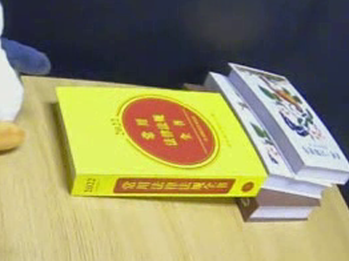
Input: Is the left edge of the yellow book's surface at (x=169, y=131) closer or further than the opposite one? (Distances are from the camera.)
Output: Closer.
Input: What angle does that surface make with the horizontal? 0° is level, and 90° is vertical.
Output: 9°.
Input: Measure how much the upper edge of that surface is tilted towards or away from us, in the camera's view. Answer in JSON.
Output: {"direction": "away", "degrees": 50}
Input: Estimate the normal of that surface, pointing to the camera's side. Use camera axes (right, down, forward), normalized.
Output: [0.28, -0.74, -0.61]
